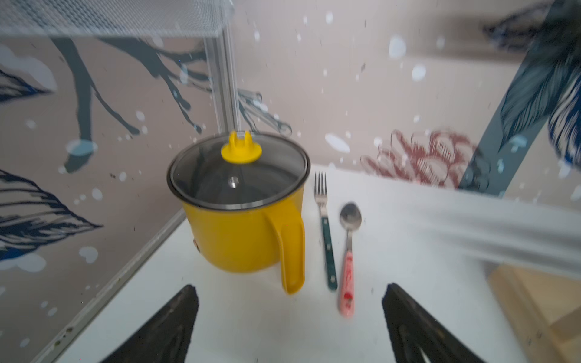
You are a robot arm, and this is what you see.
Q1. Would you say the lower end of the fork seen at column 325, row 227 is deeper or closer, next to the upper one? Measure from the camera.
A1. closer

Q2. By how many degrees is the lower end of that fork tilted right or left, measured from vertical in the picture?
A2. right by 7 deg

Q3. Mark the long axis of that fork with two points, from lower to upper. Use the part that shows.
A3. column 333, row 290 and column 318, row 172

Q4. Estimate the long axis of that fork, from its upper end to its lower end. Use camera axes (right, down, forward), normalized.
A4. x=-0.04, y=0.55, z=-0.83

